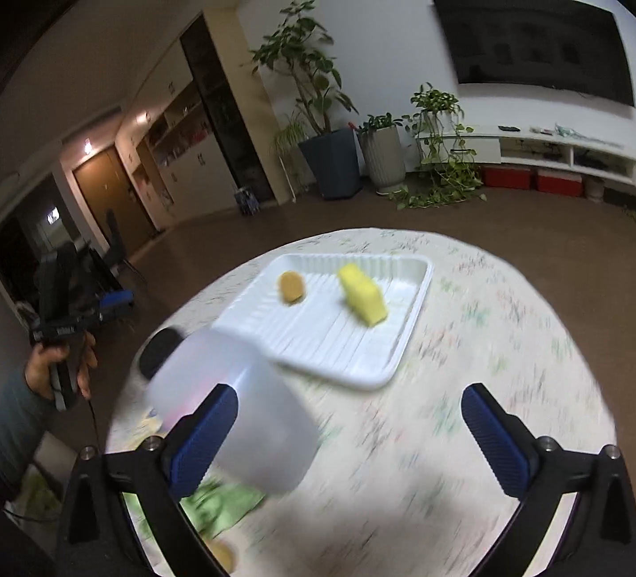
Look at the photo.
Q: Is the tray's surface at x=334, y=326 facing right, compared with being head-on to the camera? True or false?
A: False
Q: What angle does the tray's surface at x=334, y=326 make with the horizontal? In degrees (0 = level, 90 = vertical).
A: 0 degrees
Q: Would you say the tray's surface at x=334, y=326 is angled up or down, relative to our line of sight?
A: Up
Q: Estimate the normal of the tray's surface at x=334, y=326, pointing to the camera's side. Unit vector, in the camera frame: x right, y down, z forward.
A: [-0.34, -0.76, -0.55]
